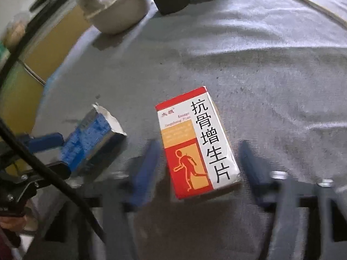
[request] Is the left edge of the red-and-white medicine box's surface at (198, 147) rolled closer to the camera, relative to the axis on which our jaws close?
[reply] No
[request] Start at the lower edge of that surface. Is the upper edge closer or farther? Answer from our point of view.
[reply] Farther
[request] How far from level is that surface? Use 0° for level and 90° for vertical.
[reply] 5 degrees
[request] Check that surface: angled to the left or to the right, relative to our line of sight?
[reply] To the left
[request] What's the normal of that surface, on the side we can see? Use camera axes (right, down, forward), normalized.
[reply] [-0.33, -0.41, -0.85]
